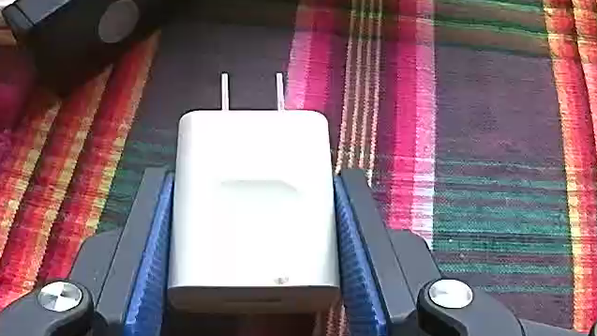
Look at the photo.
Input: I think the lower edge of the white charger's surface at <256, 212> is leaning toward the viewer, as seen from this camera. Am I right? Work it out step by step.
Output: Normal (right, down, forward): x=0.12, y=-0.46, z=-0.88
Result: yes
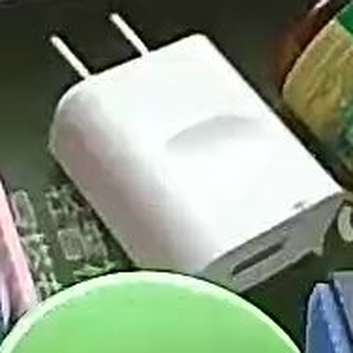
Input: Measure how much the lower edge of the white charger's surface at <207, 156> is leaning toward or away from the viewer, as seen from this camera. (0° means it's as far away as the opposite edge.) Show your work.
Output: Normal (right, down, forward): x=0.22, y=-0.56, z=-0.80
Result: toward by 37 degrees
